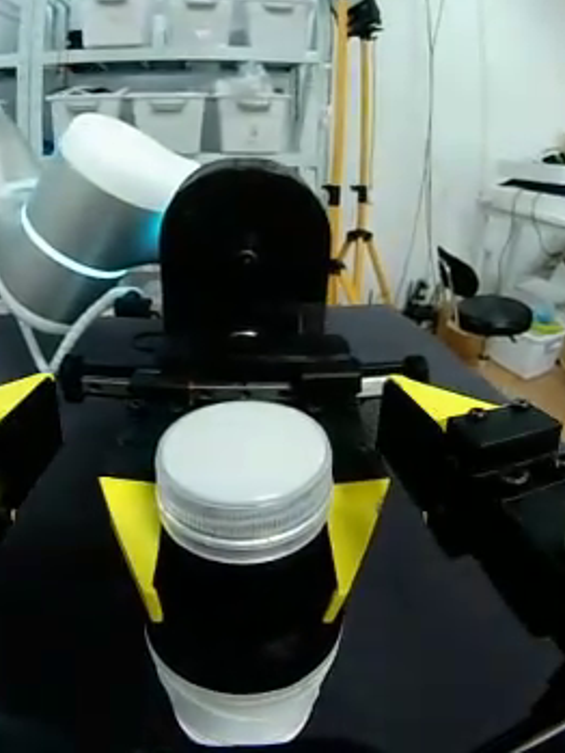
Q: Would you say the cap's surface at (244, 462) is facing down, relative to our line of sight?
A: no
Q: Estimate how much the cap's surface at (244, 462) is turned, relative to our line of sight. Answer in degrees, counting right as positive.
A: 1
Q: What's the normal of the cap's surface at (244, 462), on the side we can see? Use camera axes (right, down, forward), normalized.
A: [0.05, -0.81, -0.58]
